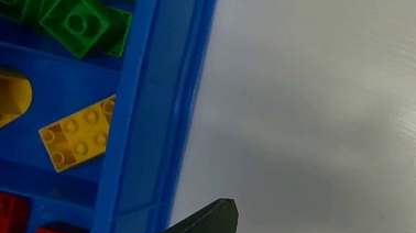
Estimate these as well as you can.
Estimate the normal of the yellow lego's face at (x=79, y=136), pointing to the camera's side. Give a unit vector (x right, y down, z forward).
[-0.39, -0.01, -0.92]
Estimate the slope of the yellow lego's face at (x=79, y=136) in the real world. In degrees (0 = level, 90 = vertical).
2°
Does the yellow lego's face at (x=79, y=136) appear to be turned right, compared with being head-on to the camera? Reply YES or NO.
NO
